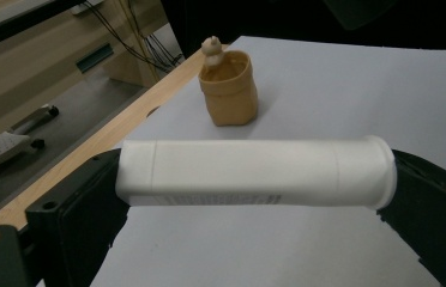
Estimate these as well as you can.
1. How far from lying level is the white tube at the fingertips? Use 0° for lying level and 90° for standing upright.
15°
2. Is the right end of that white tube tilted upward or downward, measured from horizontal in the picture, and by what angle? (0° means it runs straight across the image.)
0°
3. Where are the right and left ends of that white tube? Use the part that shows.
(396, 173) and (117, 172)
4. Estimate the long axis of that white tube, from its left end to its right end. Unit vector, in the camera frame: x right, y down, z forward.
(1.00, 0.01, 0.02)
